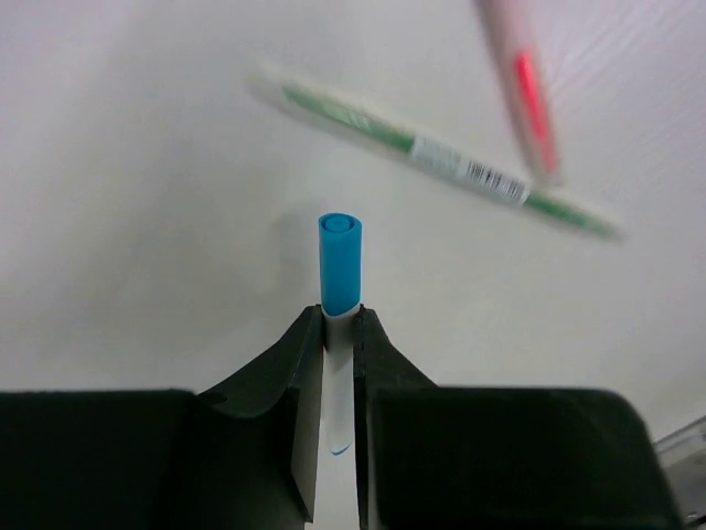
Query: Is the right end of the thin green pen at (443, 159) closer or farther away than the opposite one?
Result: Farther away
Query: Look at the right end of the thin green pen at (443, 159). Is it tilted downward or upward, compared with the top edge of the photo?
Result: Down
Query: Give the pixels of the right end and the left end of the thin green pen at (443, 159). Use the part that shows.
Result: (616, 237) and (278, 86)
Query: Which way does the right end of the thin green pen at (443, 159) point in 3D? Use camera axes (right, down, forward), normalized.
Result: x=0.91, y=0.31, z=0.27
